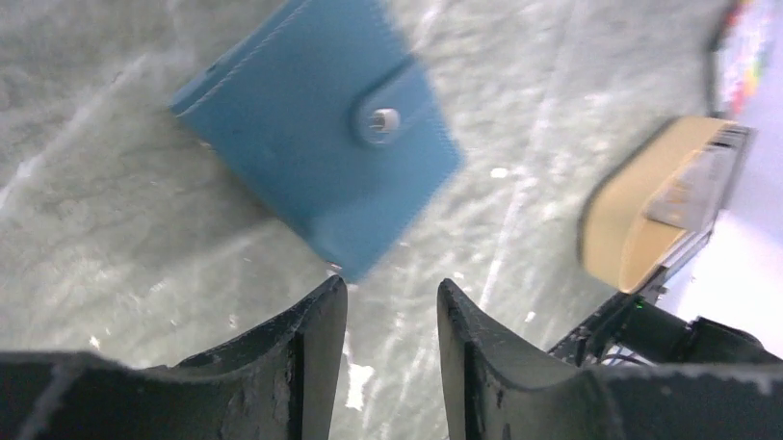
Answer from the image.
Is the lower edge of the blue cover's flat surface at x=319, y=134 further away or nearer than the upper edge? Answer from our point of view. further away
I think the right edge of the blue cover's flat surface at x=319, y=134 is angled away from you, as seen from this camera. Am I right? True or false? true
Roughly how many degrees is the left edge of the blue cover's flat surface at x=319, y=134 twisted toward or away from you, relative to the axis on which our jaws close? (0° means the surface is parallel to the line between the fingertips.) toward by 38 degrees
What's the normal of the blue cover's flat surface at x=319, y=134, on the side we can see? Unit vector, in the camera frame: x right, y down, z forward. x=0.58, y=0.35, z=-0.73
